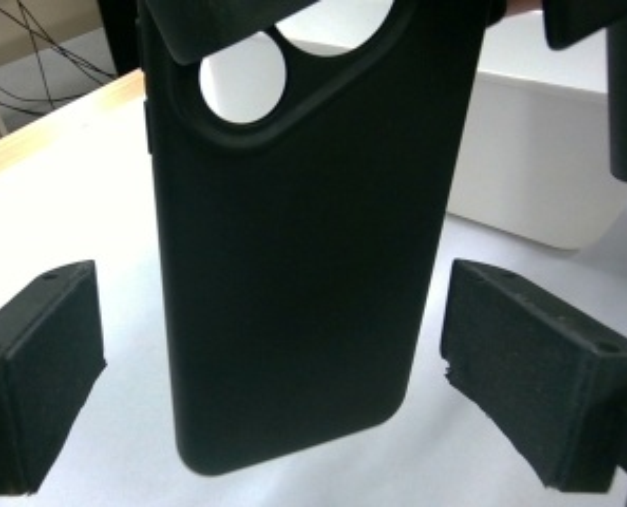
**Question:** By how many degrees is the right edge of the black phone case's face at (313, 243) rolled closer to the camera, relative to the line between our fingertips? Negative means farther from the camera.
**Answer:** -18

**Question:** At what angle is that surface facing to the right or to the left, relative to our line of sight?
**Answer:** 29° to the right.

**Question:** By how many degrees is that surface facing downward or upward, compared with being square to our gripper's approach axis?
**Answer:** 8° downward.

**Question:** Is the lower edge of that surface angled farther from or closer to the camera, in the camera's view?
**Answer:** Farther from the camera.

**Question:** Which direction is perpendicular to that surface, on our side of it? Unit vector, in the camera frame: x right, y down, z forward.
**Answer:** (0.44, 0.41, -0.80)

